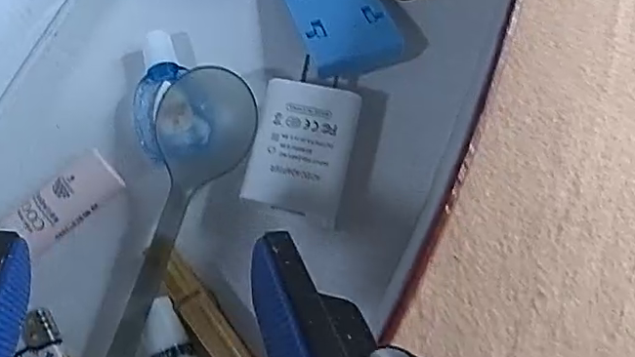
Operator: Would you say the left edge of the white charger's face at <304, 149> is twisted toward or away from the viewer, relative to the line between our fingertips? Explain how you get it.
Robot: Normal (right, down, forward): [0.03, -0.27, -0.96]
Line between the fingertips: [0.96, -0.02, 0.29]
Result: Away.
